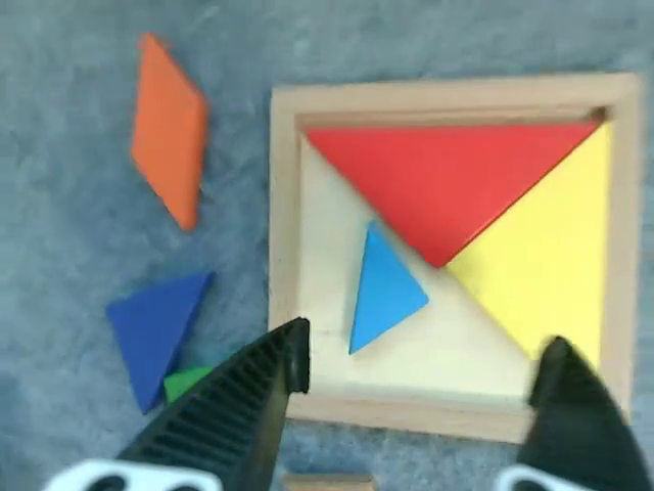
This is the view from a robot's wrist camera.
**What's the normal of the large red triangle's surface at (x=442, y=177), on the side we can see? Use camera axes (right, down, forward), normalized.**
[-0.23, 0.02, -0.97]

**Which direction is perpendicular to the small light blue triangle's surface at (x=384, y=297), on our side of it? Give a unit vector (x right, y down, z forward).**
[-0.22, 0.01, -0.97]

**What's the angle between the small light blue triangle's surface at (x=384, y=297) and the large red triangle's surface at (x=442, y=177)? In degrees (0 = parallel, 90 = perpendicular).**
1°

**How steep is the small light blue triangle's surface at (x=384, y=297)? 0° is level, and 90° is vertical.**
2°

